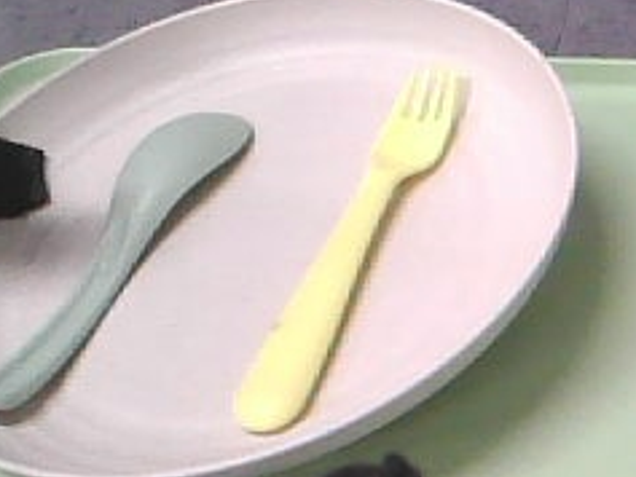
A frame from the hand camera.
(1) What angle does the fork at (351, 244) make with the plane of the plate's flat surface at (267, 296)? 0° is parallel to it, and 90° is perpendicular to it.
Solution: 3 deg
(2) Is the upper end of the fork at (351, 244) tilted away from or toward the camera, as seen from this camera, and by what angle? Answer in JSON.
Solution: {"direction": "away", "degrees": 41}
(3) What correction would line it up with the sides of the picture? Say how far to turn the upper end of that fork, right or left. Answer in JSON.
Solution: {"turn": "left", "degrees": 28}
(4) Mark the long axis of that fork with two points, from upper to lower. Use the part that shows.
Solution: (444, 65) and (252, 431)
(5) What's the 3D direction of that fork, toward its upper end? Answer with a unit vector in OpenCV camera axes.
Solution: x=0.36, y=-0.69, z=0.63
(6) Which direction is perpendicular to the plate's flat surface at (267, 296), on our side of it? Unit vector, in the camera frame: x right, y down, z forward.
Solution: x=-0.19, y=-0.75, z=-0.64
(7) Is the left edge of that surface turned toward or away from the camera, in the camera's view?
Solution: Away
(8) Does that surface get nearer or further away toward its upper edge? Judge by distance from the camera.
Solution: Further away
